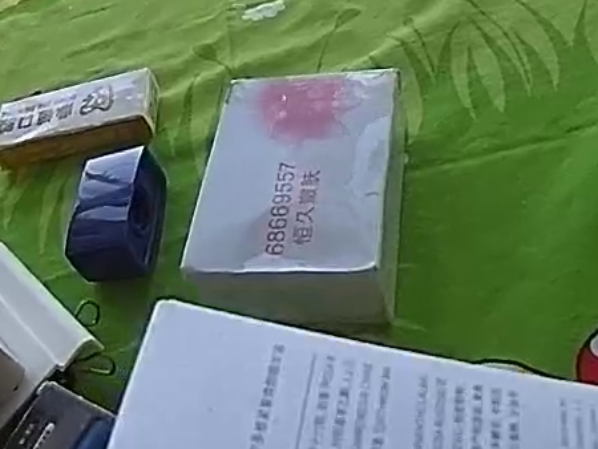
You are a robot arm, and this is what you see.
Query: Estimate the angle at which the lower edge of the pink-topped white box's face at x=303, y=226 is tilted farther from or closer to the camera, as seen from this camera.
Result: 36° closer
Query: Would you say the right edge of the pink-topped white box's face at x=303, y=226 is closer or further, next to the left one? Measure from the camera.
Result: closer
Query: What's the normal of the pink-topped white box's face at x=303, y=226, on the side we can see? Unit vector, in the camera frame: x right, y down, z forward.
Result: [-0.24, -0.57, -0.79]
